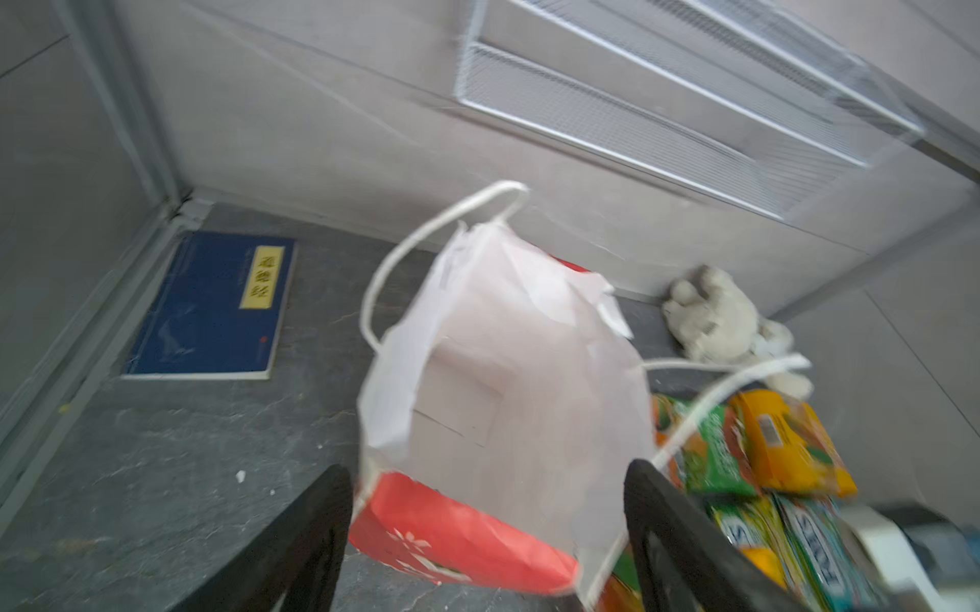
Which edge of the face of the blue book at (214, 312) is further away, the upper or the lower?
upper
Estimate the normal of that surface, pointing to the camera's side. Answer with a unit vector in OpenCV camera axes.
[0.29, -0.53, -0.79]
